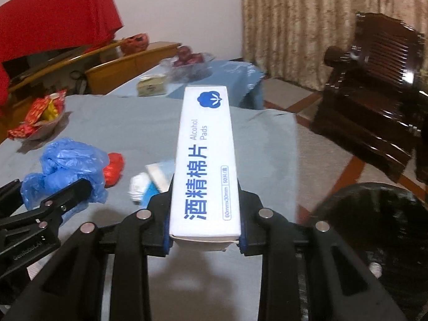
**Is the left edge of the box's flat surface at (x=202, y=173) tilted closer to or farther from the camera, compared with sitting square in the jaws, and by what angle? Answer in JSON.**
{"direction": "farther", "degrees": 1}

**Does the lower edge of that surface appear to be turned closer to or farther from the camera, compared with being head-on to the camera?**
Closer

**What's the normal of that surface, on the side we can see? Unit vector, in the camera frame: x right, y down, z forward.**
(0.03, -0.51, -0.86)

